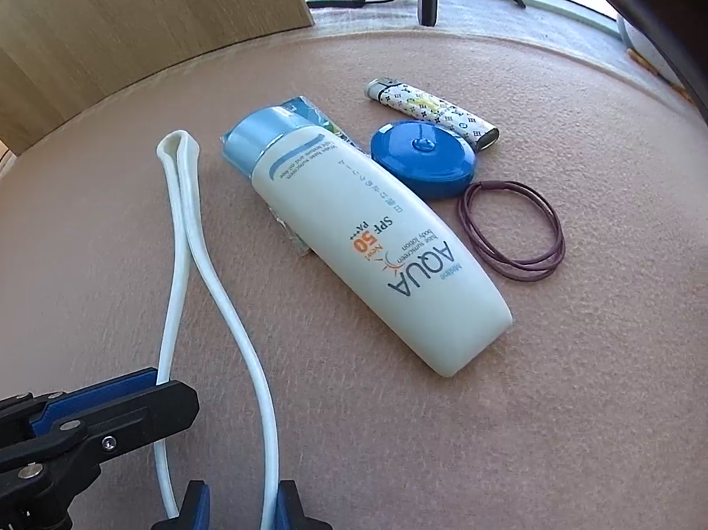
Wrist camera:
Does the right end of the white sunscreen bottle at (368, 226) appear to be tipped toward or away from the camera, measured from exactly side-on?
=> toward
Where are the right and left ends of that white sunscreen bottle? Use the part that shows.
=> (477, 355) and (238, 119)
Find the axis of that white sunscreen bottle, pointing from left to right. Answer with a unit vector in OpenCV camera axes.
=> (0.62, 0.70, -0.35)
